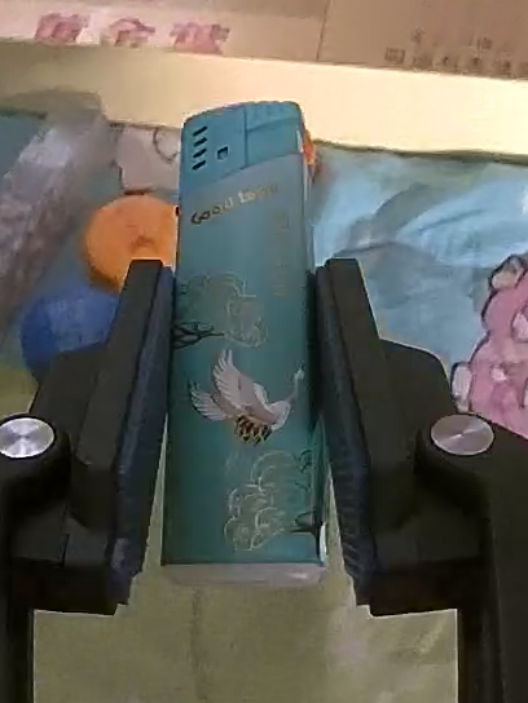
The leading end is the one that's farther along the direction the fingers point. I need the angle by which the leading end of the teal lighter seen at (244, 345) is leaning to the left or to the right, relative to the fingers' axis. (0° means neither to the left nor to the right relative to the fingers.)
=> left by 1°
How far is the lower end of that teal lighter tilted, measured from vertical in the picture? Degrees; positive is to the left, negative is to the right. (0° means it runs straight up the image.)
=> -1
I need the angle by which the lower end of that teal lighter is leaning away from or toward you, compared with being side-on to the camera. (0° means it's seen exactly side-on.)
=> toward by 26°
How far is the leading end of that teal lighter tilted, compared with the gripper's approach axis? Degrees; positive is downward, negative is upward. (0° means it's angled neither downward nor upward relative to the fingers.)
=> -33
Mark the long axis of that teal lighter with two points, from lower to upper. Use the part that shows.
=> (247, 585) and (241, 102)
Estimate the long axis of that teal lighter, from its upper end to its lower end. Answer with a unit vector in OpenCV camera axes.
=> x=0.02, y=0.92, z=-0.39
